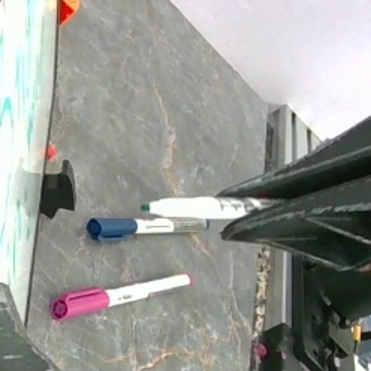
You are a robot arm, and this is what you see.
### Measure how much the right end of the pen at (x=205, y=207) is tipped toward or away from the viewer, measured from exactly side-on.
Away by 41 degrees.

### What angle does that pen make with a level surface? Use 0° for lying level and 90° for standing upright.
18 degrees.

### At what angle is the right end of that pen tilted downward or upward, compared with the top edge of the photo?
0 degrees.

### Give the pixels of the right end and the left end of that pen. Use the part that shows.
(x=272, y=207) and (x=141, y=208)

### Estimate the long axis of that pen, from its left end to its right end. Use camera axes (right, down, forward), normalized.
[0.78, 0.01, 0.63]

